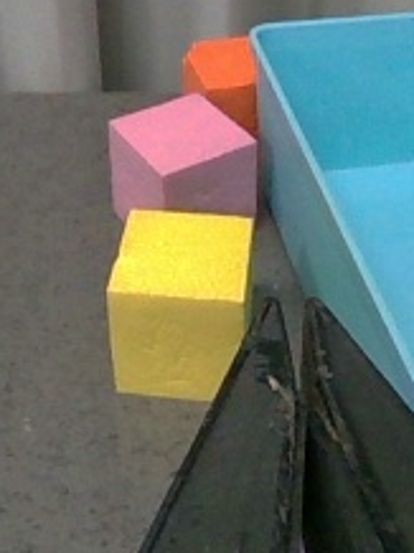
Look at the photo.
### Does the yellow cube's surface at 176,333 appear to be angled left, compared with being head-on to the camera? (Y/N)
Y

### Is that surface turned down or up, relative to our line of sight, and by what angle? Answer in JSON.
{"direction": "down", "degrees": 47}

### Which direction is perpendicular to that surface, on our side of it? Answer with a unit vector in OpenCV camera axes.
x=-0.12, y=0.69, z=-0.72

